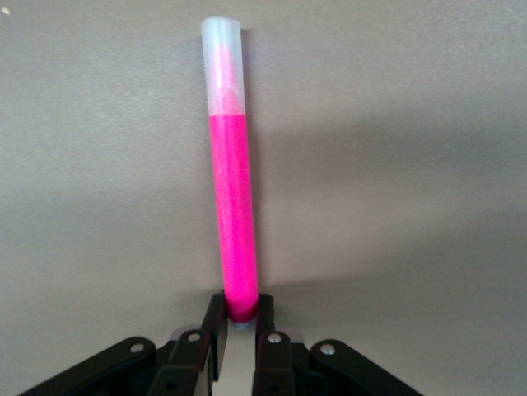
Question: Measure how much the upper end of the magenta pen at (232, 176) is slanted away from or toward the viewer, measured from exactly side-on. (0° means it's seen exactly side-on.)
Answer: toward by 10 deg

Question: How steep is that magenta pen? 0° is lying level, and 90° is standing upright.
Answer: 0 deg

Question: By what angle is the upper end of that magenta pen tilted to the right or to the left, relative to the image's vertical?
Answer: left by 5 deg

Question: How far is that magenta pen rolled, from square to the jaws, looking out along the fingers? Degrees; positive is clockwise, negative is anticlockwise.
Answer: -3

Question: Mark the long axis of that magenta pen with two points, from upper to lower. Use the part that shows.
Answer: (217, 17) and (246, 324)

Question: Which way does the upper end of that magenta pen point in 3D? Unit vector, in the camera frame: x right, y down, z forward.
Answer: [-0.07, -0.97, -0.21]

